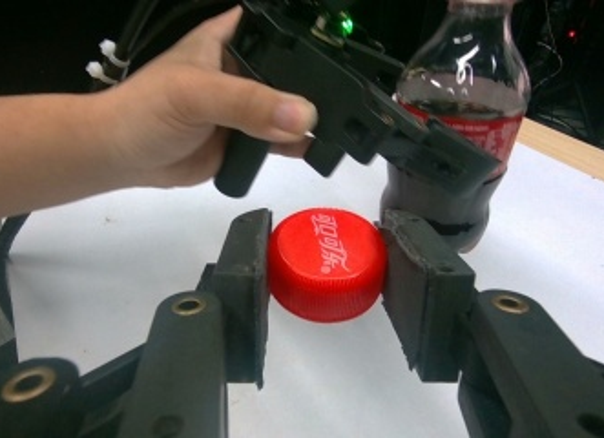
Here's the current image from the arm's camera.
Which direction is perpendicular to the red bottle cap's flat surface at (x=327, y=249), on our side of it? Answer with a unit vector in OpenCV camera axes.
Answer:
x=0.05, y=-0.69, z=-0.72
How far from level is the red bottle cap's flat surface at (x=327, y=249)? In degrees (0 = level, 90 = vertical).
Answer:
6 deg.
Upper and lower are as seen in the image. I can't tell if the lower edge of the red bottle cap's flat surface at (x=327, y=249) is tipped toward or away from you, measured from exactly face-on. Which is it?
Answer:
Toward.
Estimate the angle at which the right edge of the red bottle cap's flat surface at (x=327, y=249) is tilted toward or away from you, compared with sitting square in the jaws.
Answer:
1 deg away.
